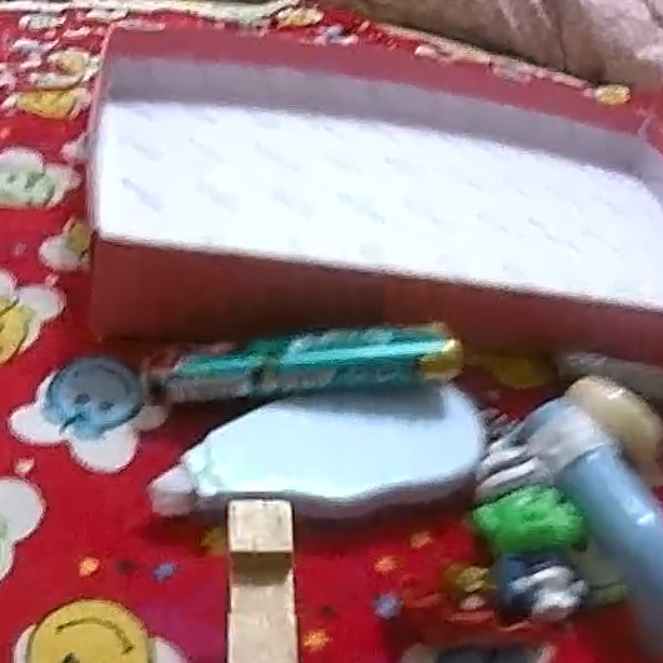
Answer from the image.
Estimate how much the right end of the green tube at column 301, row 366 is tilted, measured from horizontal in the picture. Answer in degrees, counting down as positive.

-5

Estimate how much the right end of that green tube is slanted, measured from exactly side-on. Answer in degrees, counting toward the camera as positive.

-8

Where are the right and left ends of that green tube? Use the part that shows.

column 462, row 352 and column 140, row 383

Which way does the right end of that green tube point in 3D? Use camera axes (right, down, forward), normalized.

(0.98, -0.09, 0.17)

